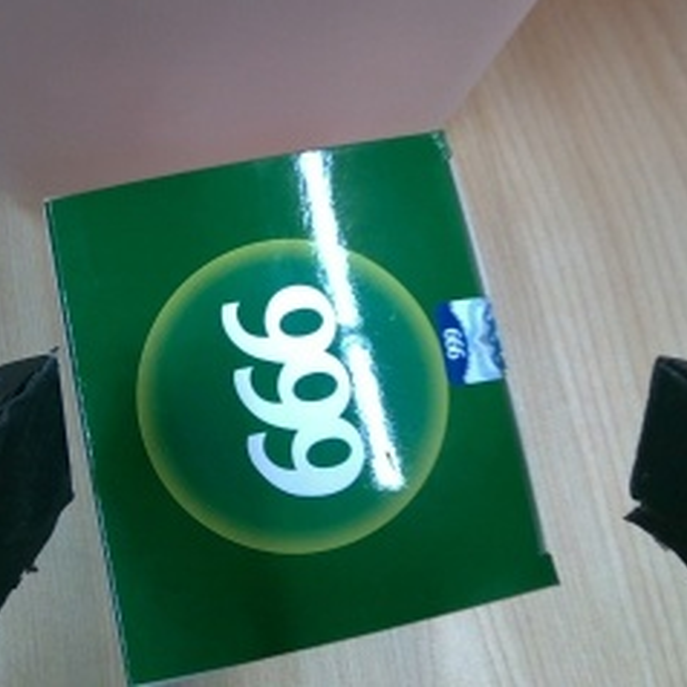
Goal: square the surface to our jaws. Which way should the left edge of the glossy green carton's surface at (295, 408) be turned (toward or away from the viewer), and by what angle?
turn it 1° away from the viewer
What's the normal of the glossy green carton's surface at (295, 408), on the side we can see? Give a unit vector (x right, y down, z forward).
(0.11, -0.15, -0.98)
